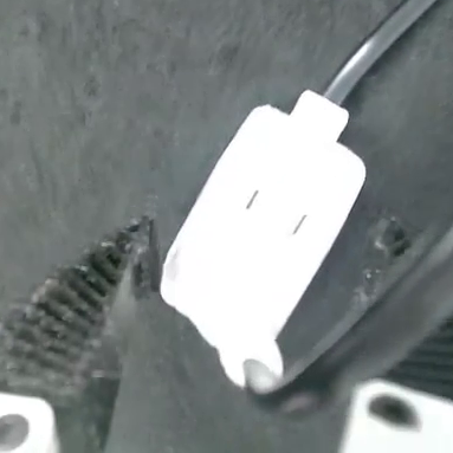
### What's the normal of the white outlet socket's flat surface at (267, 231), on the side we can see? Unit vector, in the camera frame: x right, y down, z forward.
(0.04, 0.12, -0.99)

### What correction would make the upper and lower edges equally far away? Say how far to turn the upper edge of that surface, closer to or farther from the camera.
turn it farther from the camera by 7 degrees

